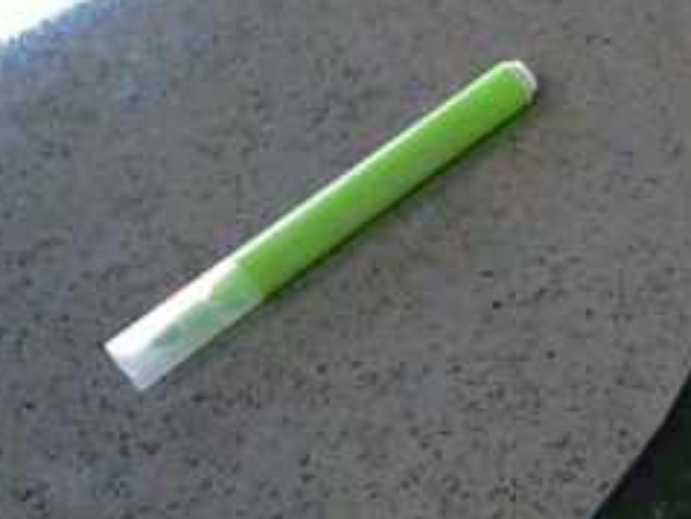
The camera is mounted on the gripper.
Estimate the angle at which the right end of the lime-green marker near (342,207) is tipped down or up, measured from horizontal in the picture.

36 deg up

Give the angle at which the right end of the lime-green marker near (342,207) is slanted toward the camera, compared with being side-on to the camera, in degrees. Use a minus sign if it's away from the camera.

-2

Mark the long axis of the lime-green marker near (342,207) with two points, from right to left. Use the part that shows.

(530,71) and (120,368)

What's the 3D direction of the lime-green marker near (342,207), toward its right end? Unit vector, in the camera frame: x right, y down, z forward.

(0.80, -0.60, 0.02)

